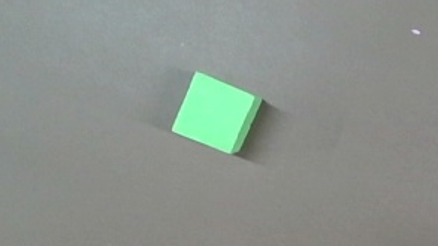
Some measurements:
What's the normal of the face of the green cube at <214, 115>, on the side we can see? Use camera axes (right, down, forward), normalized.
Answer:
x=-0.19, y=0.00, z=-0.98
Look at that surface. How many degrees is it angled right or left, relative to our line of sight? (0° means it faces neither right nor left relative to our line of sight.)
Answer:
Left by 11 deg.
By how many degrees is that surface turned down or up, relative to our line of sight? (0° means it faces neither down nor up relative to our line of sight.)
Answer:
Up by 1 deg.
